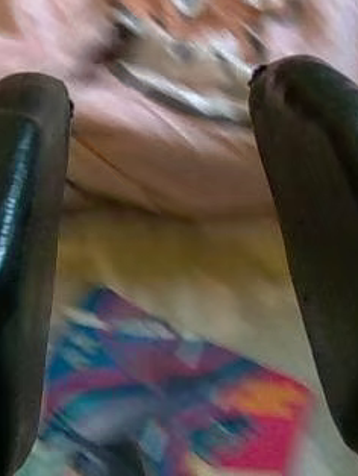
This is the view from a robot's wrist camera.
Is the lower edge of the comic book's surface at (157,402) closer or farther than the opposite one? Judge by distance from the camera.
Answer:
Closer.
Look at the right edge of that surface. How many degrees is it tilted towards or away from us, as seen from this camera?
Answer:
Away from us by 7 degrees.
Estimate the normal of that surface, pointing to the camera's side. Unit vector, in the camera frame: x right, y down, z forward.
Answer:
[0.14, -0.52, -0.84]
